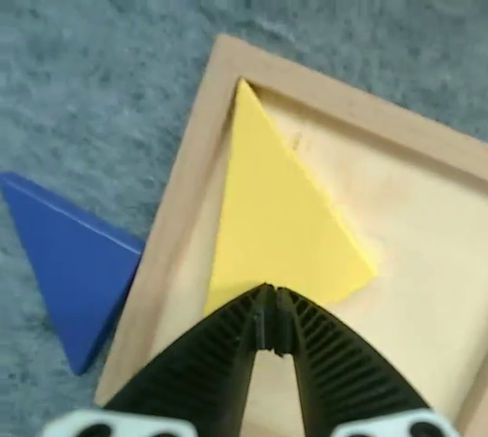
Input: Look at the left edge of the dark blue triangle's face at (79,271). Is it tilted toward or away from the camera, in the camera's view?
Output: Away from the camera.
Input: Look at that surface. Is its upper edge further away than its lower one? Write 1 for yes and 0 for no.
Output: 0
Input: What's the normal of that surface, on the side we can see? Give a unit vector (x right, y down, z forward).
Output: [-0.16, 0.15, -0.98]
